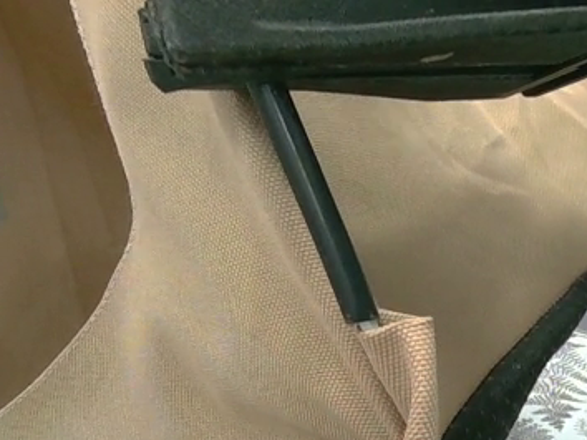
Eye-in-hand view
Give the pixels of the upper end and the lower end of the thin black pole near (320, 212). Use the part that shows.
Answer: (265, 82) and (369, 328)
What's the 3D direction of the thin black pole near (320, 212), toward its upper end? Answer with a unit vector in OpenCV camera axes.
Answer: [-0.38, -0.92, 0.10]
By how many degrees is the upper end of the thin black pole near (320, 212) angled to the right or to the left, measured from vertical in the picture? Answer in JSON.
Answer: {"direction": "left", "degrees": 23}
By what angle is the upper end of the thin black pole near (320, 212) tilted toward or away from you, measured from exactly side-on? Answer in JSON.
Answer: {"direction": "away", "degrees": 6}
